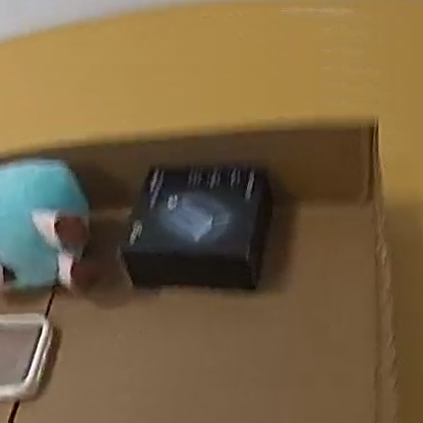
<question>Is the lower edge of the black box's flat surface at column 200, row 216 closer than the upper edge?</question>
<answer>Yes.</answer>
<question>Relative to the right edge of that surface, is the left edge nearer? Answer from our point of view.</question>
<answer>No.</answer>
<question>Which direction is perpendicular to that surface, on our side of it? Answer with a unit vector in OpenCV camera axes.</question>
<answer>x=-0.16, y=-0.74, z=-0.66</answer>
